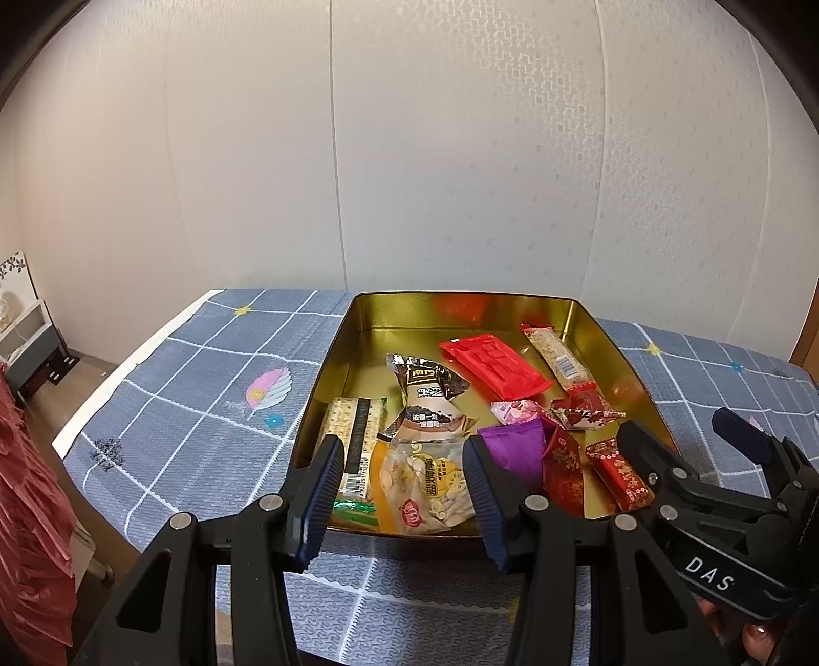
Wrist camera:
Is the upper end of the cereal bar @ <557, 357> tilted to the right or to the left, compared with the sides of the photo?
left

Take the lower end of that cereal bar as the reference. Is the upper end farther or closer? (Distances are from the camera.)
farther

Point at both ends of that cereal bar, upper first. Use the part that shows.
<530, 323> and <584, 391>

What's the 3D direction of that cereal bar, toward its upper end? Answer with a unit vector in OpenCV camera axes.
[-0.15, -0.53, 0.83]

